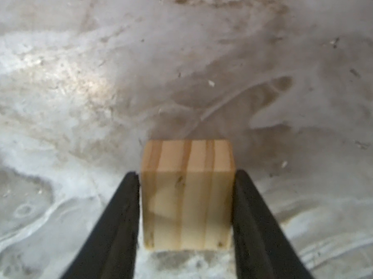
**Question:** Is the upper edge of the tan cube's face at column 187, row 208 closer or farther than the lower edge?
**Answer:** Closer

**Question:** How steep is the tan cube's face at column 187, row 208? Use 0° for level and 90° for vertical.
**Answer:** 4 degrees

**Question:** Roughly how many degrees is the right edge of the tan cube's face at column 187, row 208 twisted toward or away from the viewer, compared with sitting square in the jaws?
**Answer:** 0 degrees

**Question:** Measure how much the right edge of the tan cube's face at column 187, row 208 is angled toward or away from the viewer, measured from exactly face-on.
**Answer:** Away from the viewer by 1 degree

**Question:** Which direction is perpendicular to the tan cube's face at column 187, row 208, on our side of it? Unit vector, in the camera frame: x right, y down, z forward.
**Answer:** [0.01, 0.52, -0.85]

